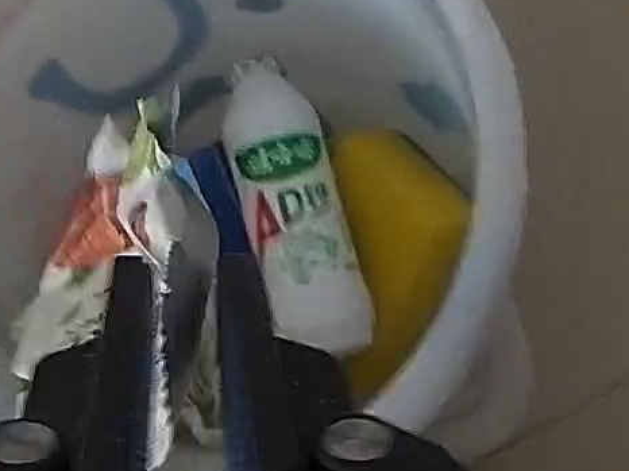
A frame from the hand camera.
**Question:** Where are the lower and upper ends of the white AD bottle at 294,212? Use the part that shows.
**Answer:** 337,363 and 249,61

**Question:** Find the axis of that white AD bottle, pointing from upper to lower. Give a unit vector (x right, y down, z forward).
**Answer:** x=0.28, y=0.92, z=-0.29

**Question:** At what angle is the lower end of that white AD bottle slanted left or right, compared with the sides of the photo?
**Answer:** 16° right

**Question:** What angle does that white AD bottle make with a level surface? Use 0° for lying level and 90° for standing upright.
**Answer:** 4°

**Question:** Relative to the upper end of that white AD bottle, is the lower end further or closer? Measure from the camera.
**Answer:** closer

